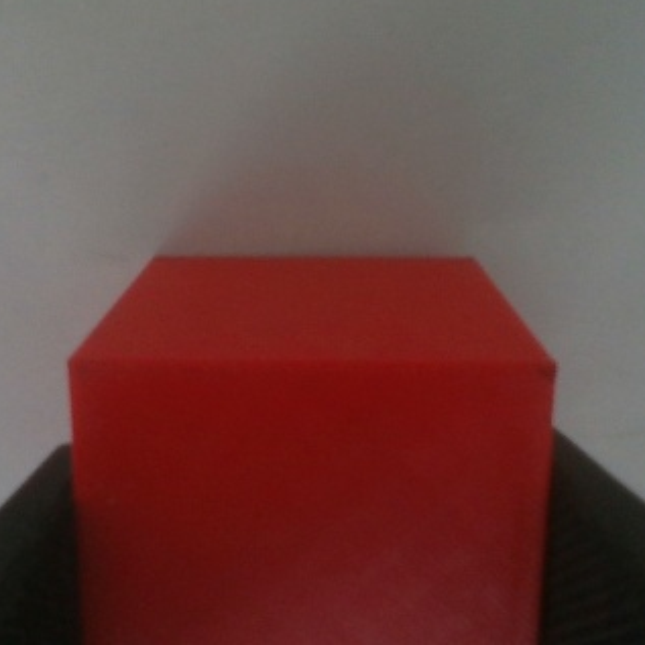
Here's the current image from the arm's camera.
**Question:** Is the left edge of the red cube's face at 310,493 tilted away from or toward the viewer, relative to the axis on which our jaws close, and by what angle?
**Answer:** 0°

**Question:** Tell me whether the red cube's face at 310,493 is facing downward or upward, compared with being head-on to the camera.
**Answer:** downward

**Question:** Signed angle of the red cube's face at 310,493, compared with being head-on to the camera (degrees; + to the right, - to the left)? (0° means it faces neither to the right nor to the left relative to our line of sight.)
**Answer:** 2

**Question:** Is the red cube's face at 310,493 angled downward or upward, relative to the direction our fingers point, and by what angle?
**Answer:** upward by 13°

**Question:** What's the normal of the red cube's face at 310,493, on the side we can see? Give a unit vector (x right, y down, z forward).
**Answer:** x=0.04, y=0.20, z=-0.98

